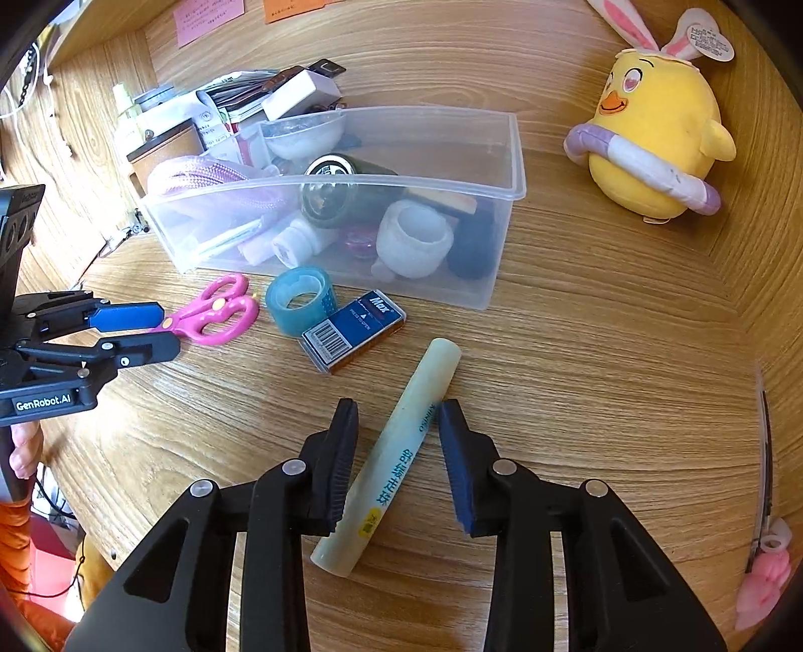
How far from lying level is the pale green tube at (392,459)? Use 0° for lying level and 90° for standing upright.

1 degree

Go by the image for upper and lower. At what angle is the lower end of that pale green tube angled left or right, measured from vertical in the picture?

Left by 27 degrees

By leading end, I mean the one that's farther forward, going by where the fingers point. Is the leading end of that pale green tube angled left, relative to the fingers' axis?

No

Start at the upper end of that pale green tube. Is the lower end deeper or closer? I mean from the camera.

Closer

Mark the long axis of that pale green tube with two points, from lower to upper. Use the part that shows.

(331,573) and (448,340)

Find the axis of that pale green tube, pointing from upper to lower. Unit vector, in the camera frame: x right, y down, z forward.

[-0.41, 0.72, -0.55]

